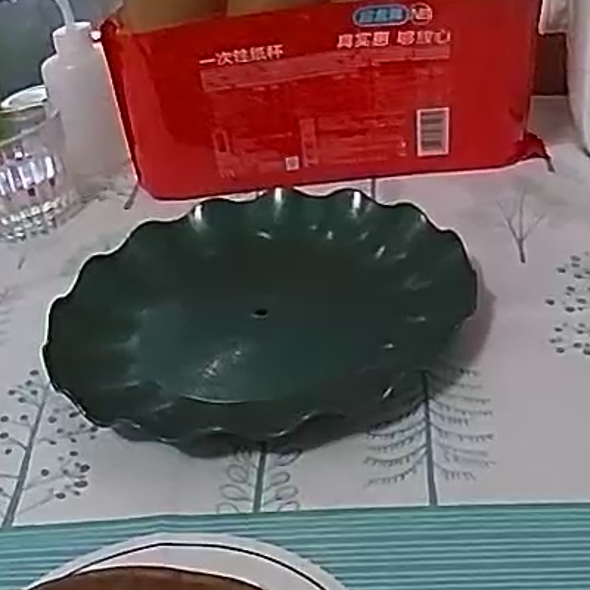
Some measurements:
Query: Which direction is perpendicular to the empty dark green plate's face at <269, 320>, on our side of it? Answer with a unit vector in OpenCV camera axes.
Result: (-0.12, -0.80, -0.59)
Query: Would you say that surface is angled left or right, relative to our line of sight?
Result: left
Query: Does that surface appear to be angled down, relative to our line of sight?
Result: nope
